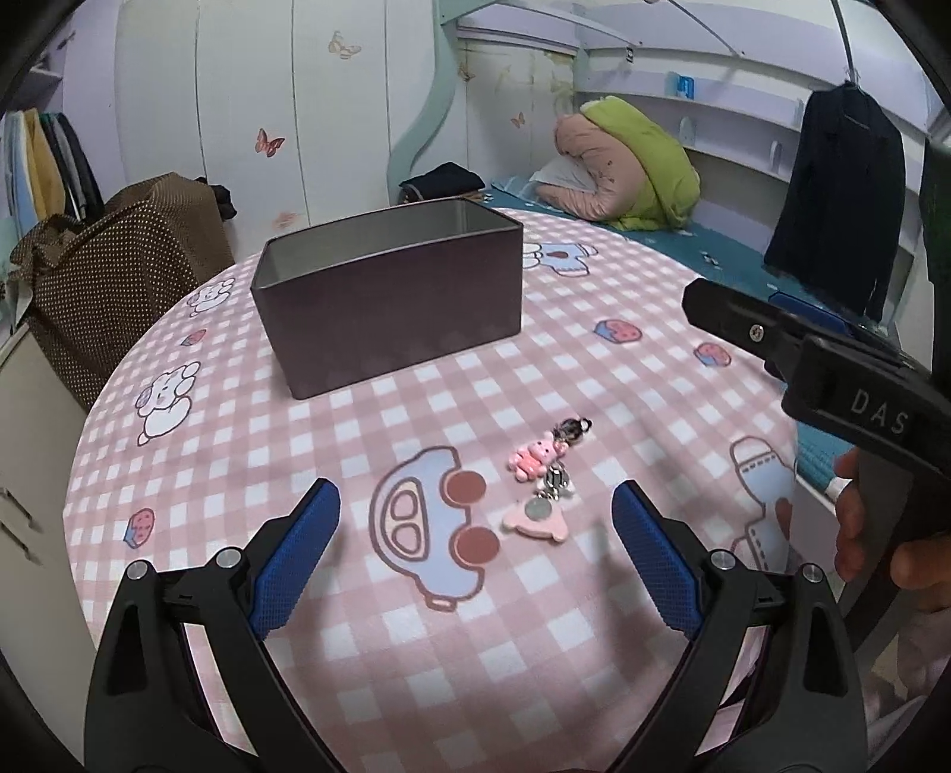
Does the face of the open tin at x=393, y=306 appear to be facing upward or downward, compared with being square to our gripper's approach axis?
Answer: Downward
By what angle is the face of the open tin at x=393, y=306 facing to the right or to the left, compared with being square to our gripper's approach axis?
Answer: 26 degrees to the right
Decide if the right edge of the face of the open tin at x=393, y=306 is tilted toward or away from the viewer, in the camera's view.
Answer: Away from the viewer
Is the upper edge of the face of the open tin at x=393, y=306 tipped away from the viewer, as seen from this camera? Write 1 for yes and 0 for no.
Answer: 0
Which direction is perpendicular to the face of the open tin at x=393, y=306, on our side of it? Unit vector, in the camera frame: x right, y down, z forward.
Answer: x=0.41, y=0.59, z=-0.69
